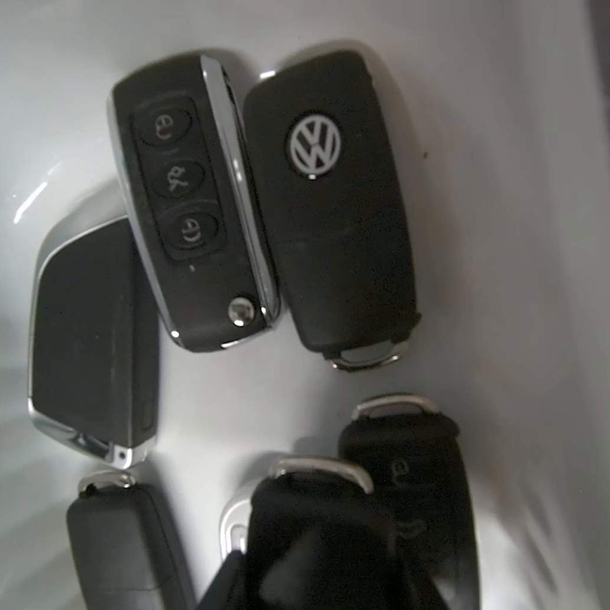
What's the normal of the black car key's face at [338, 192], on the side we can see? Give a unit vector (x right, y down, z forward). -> (-0.16, 0.13, -0.98)
